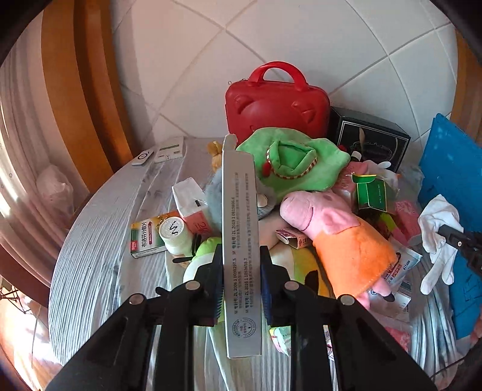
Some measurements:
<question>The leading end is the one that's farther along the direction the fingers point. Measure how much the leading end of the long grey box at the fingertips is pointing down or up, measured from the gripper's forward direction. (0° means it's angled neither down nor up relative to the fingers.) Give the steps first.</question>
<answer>Ends: upper column 237, row 134; lower column 245, row 358
Axis, lower to upper (right, down, forward): [-0.03, -0.92, 0.40]
Fingers: [-0.01, -0.22, 0.97]
Result: up by 54 degrees</answer>
